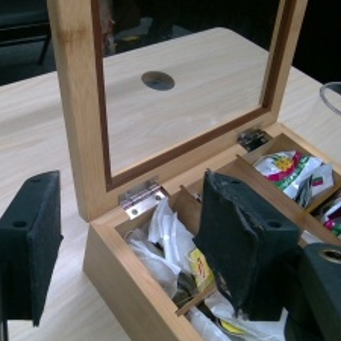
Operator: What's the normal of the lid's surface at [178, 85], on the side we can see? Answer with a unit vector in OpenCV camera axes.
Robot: x=0.71, y=0.41, z=-0.57
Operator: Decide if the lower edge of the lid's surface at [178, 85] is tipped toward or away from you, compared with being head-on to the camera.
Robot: Away.
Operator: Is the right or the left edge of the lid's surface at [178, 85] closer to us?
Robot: Left.
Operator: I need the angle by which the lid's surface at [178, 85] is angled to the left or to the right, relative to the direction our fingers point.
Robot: Right by 37°.
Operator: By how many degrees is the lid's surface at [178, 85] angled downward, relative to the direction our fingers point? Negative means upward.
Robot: 15
